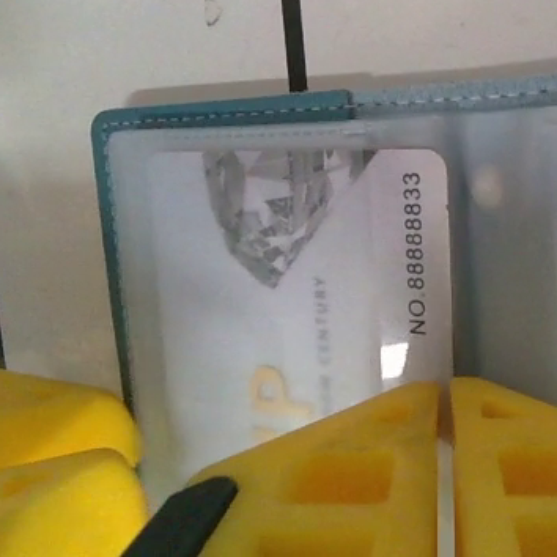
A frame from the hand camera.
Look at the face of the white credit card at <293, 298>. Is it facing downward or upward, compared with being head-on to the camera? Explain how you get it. Normal (right, down, forward): x=-0.65, y=0.22, z=-0.73
Result: Down.
